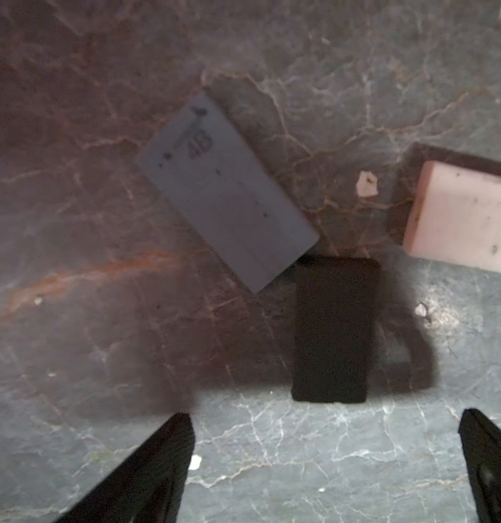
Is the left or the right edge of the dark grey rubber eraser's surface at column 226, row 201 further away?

The left edge

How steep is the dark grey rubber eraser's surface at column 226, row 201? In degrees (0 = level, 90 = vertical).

0°

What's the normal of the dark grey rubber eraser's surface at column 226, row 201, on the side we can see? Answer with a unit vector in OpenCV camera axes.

x=-0.18, y=0.31, z=-0.93

